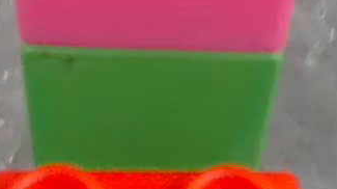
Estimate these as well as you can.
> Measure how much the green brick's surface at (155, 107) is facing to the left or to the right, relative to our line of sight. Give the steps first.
Normal (right, down, forward): (0.04, 0.66, -0.75)
Result: to the right by 2°
